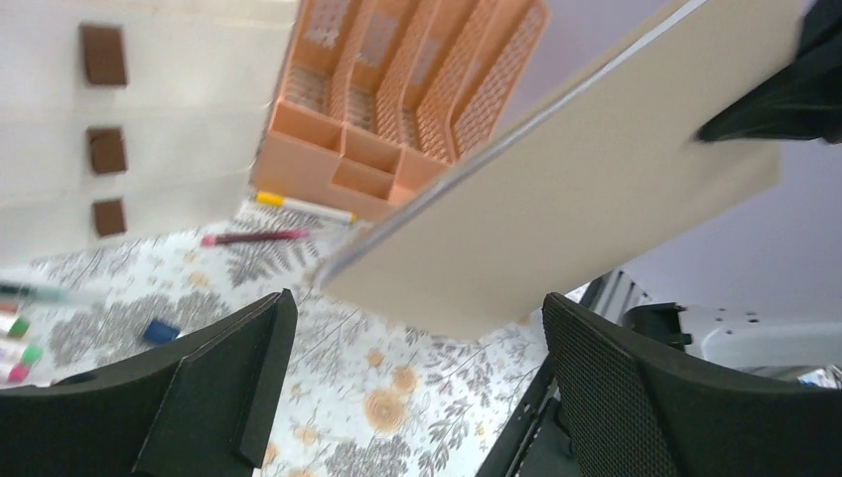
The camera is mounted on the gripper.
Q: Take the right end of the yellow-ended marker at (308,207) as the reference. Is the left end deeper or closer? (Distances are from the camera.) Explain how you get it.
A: Ends: left (256,195); right (356,219)
Axis, right to left (right, down, forward): (-0.88, -0.20, -0.44)
Result: Closer
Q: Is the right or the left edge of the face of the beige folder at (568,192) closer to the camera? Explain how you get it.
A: Normal (right, down, forward): (0.29, 0.76, -0.58)
Result: Left
